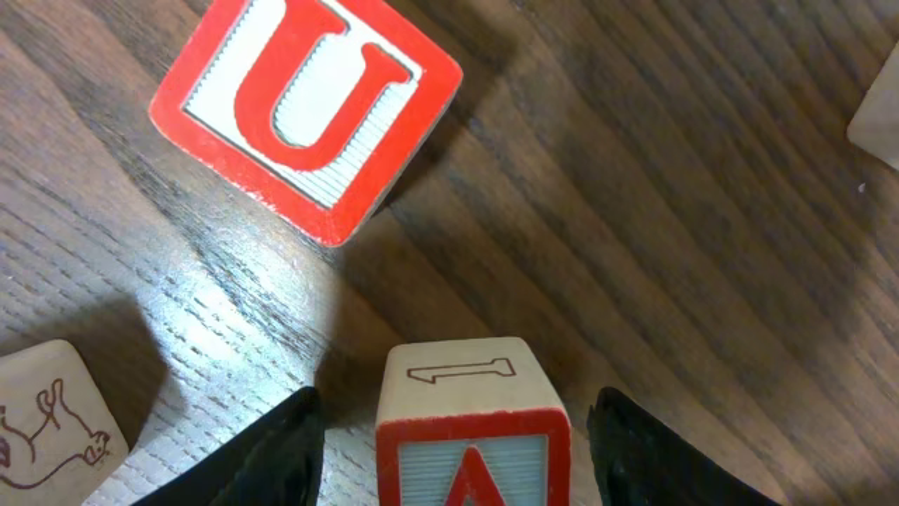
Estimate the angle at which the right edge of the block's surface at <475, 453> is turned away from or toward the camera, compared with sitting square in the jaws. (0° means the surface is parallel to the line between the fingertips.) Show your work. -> Normal (right, down, forward): [0.03, 0.16, -0.99]
Line between the fingertips: [1.00, 0.01, -0.01]
Result: away by 2 degrees
